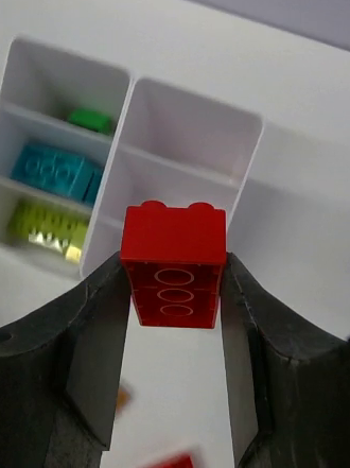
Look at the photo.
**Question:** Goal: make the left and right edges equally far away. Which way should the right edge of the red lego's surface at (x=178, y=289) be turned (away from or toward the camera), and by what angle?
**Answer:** turn it away from the camera by 5°

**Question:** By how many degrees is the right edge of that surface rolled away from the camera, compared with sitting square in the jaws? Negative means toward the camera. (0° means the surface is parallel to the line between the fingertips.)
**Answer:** -1

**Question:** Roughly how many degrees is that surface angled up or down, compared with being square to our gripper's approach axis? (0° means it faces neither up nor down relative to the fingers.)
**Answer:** down by 4°

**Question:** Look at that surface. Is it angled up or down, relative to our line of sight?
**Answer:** down

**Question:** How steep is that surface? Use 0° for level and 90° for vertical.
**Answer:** 68°

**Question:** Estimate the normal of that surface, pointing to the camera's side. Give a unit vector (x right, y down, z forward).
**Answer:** [-0.04, 0.84, -0.54]

